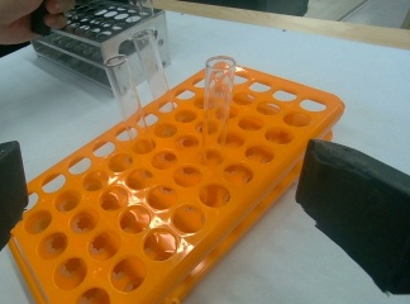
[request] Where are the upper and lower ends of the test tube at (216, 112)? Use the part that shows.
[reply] (220, 56) and (213, 164)
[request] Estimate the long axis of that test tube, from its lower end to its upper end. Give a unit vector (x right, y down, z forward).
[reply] (0.02, -0.65, -0.76)
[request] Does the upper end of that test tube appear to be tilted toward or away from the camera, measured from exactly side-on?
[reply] toward the camera
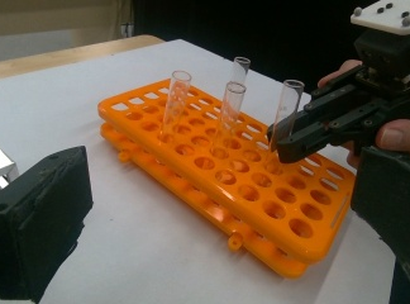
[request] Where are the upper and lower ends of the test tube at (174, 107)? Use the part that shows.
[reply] (183, 71) and (164, 142)
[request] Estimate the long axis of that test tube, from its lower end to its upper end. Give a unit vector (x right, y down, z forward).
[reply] (0.28, -0.65, -0.70)
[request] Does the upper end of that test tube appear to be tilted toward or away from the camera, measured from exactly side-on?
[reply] toward the camera
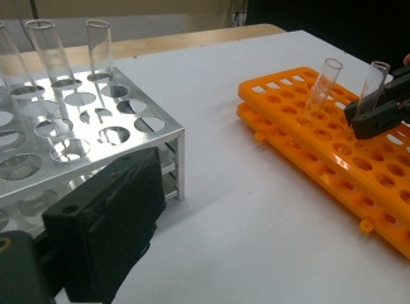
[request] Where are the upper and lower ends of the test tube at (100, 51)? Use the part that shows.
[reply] (98, 20) and (102, 81)
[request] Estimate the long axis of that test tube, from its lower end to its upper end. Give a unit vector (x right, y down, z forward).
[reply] (0.15, -0.74, -0.65)
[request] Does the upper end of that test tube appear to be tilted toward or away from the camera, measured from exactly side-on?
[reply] toward the camera
